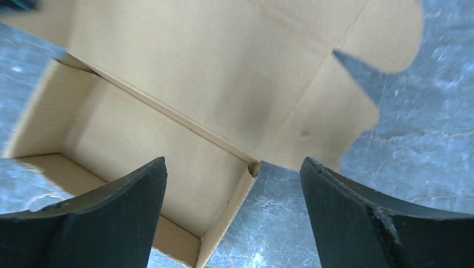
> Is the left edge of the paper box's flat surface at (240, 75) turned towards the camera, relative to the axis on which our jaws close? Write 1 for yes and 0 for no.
0
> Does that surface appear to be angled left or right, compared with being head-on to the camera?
left
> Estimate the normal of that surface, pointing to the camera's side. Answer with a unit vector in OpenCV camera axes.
[-0.22, 0.34, -0.91]
